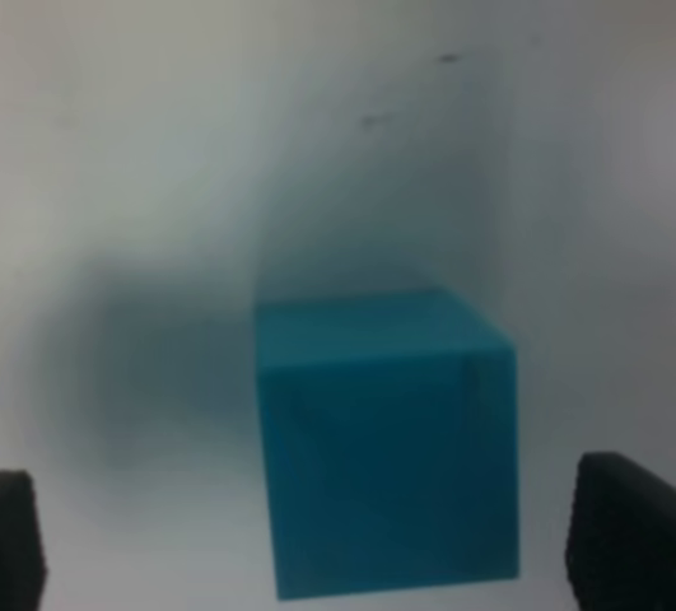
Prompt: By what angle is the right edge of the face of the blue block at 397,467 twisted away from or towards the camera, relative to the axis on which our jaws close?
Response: 1 degree away

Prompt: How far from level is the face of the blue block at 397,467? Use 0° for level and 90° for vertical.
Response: 1 degree

